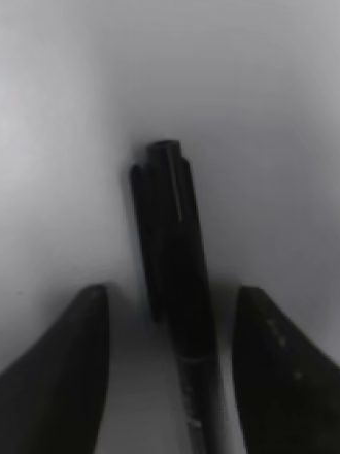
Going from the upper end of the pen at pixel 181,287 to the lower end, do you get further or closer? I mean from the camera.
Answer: further
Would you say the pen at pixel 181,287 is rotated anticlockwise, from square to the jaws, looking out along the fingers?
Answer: yes
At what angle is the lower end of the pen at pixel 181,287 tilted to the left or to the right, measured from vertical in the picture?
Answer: right by 10 degrees
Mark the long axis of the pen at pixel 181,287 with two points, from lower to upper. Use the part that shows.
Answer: 211,453 and 154,142
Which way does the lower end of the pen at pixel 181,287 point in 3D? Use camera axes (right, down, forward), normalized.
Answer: x=0.17, y=0.93, z=0.33
